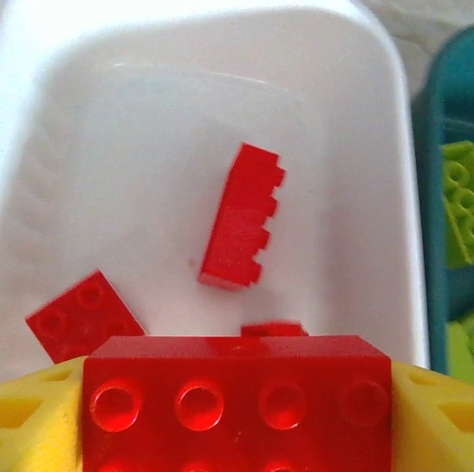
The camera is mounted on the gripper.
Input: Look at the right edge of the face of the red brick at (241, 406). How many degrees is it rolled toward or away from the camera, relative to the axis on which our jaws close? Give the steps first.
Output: Normal (right, down, forward): [0.06, -0.14, -0.99]
Line between the fingertips: [1.00, 0.01, 0.00]
Result: 3 degrees away
